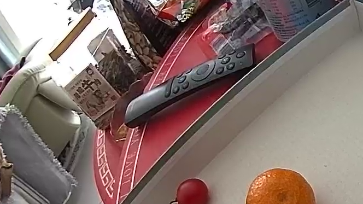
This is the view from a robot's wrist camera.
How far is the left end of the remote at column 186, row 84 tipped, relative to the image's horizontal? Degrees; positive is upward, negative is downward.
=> -27
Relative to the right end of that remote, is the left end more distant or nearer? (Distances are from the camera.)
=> More distant
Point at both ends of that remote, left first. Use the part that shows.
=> column 122, row 120 and column 253, row 52
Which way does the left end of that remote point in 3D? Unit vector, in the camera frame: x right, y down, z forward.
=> x=-0.80, y=0.37, z=0.47
